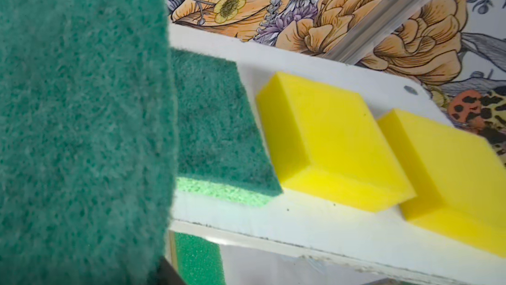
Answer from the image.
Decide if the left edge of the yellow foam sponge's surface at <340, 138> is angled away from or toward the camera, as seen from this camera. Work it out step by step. Normal (right, down, forward): (0.56, -0.54, -0.63)
Result: Toward
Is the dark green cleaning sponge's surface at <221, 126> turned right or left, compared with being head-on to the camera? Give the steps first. Normal (right, down, forward): (0.54, -0.56, -0.63)
Result: Right
